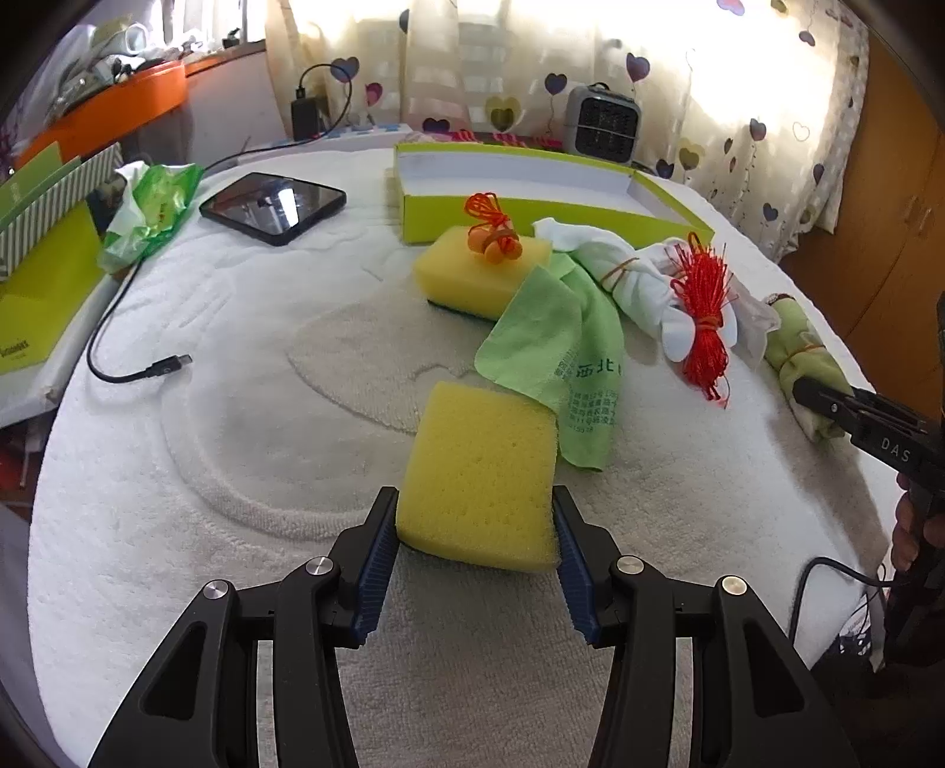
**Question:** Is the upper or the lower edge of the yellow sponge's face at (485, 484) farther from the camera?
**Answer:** upper

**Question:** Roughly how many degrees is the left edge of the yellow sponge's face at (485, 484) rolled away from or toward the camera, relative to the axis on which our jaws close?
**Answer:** toward by 4°

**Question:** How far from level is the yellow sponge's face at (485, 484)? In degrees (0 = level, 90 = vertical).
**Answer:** 2°

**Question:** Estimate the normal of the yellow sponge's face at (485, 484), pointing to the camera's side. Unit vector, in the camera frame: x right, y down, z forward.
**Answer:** (0.08, -0.63, -0.77)

